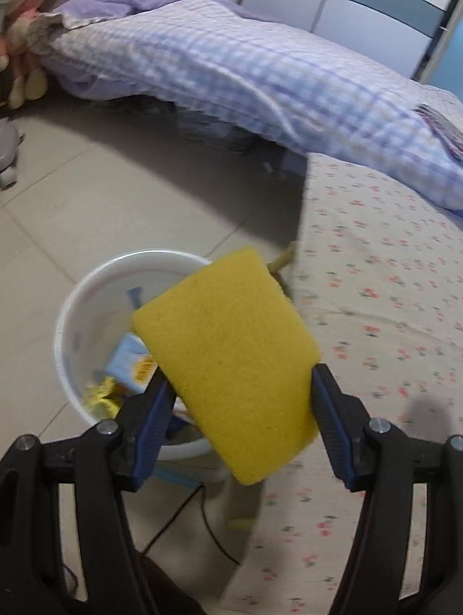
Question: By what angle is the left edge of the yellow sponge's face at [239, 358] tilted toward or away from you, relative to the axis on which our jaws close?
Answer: 13° toward

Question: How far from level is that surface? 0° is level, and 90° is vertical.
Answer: 11°

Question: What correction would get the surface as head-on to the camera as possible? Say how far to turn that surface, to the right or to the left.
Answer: turn it 13° left

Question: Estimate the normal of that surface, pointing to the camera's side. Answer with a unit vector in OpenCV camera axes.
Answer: x=0.20, y=-0.30, z=-0.93

